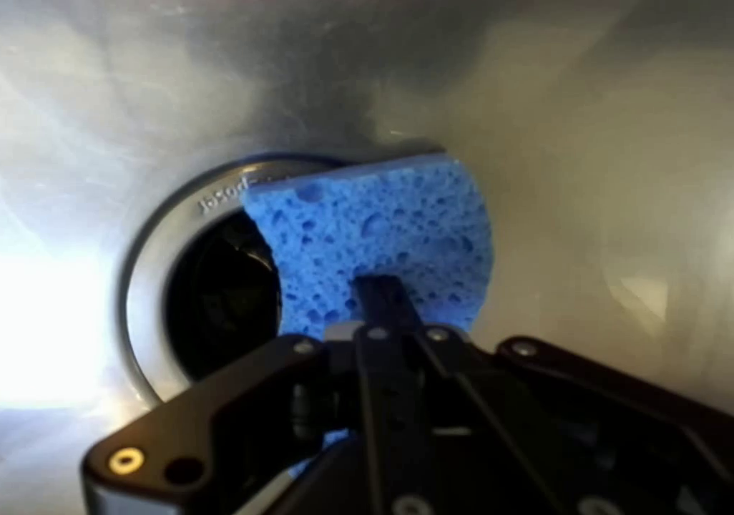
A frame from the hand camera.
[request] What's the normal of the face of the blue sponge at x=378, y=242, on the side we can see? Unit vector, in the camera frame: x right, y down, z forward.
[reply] [0.16, 0.42, -0.89]
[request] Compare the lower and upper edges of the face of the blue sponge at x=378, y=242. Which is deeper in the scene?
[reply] Lower.
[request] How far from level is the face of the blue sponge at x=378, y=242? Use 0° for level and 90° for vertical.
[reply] 5°.
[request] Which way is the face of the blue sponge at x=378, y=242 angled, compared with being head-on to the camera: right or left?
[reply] Right.
